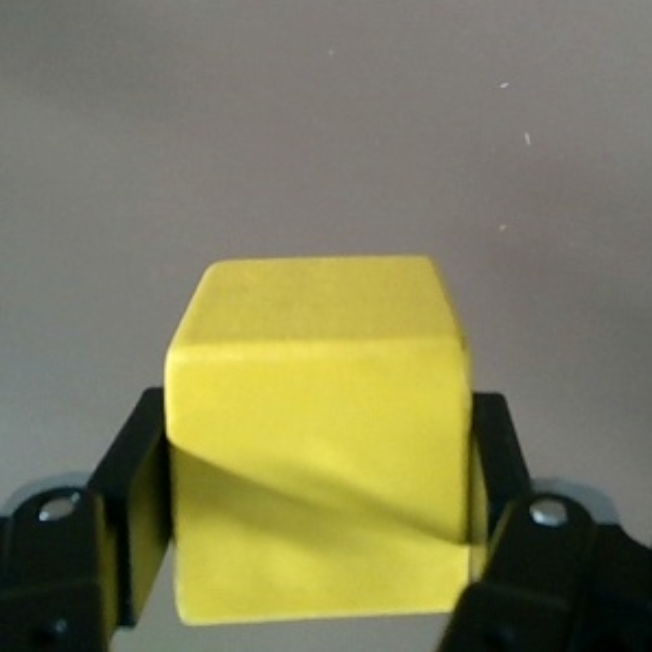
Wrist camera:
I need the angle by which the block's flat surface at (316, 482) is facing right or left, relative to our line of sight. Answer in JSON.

{"direction": "none", "degrees": 0}

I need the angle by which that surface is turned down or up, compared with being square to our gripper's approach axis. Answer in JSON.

{"direction": "none", "degrees": 0}

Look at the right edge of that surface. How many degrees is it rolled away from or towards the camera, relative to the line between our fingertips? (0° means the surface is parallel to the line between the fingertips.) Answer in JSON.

{"direction": "away", "degrees": 4}

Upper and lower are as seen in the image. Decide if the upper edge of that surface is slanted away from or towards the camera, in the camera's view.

towards

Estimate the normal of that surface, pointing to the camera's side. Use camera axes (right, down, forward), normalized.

x=0.00, y=0.33, z=-0.95

